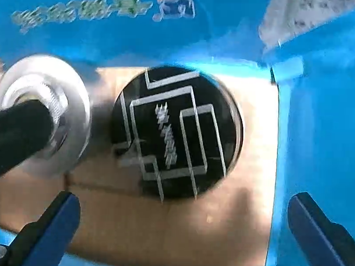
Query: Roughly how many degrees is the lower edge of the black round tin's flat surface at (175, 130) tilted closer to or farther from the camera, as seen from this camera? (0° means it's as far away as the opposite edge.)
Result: 6 degrees farther
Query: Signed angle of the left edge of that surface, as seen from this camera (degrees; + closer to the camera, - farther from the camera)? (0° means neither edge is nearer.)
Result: -12
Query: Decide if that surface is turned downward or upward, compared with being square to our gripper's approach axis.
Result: up
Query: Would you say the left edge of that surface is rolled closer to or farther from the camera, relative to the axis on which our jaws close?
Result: farther
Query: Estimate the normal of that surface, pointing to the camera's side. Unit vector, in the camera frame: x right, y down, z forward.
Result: (-0.20, 0.11, -0.97)
